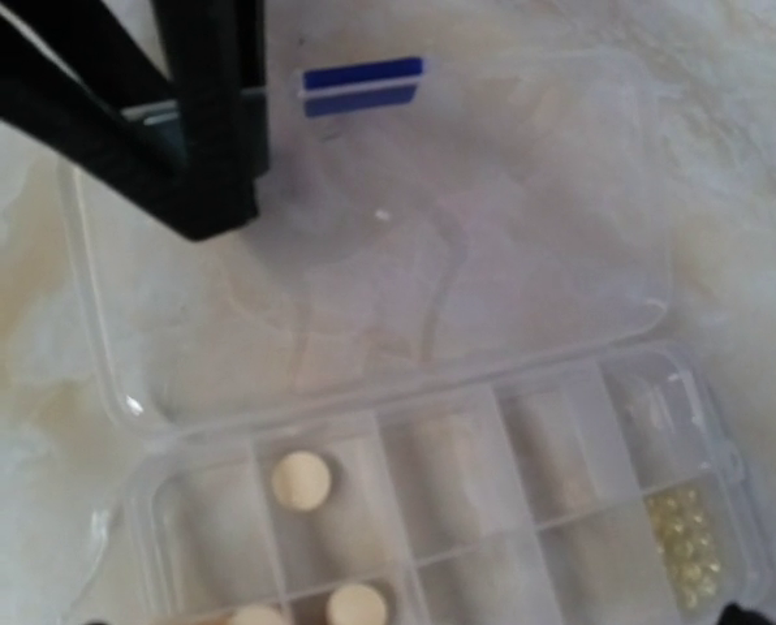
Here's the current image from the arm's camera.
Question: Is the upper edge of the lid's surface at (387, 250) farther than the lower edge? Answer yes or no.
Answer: Yes

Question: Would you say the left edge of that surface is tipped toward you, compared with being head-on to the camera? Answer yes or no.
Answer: Yes

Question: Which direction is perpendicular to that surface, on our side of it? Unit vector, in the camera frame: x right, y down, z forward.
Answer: (0.14, -0.38, -0.91)

